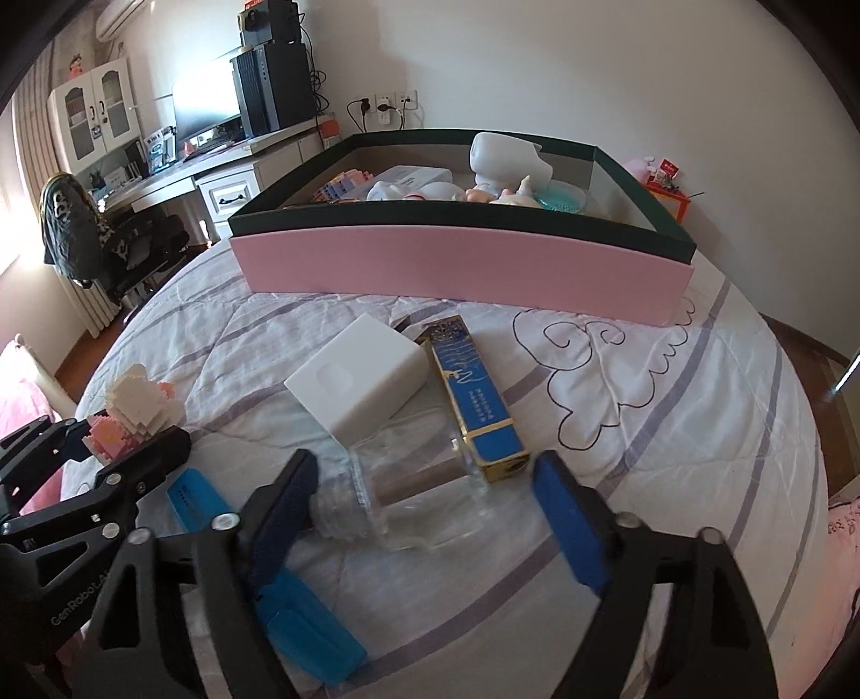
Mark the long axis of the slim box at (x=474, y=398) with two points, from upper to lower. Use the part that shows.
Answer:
(x=440, y=318) and (x=506, y=477)
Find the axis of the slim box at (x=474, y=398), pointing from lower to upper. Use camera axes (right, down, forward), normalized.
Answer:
[-0.24, -0.67, 0.70]
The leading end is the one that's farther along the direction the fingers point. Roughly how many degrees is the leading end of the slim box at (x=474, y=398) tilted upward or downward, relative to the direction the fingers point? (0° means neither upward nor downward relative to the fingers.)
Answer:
32° up.
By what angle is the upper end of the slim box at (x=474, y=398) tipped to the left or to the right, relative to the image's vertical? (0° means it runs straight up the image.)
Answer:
22° left.
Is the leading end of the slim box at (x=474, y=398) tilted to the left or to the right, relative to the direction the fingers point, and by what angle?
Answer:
15° left.
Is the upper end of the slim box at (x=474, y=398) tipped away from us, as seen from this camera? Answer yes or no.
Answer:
Yes.
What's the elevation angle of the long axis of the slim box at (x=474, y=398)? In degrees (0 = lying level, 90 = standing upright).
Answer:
2°.
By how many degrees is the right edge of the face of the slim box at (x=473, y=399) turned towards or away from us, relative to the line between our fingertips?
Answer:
3° towards.
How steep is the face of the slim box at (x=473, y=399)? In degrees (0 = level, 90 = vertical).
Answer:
2°.
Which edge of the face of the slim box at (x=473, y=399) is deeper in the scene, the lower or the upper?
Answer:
Upper.
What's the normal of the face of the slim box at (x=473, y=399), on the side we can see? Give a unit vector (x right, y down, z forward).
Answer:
[-0.04, -0.71, -0.70]
